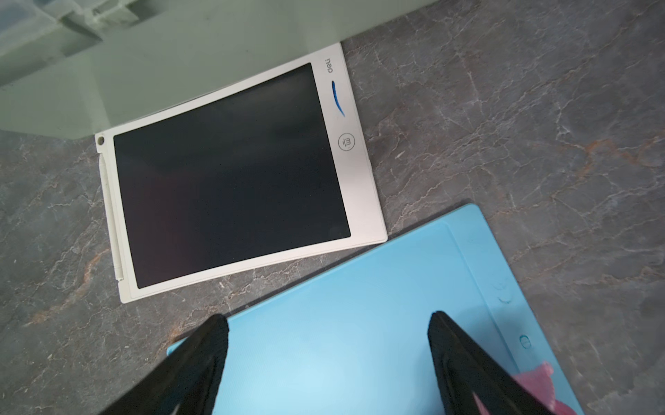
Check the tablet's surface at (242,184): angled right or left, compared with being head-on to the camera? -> Left.
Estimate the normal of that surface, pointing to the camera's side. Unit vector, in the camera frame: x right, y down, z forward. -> (-0.16, -0.03, -0.99)
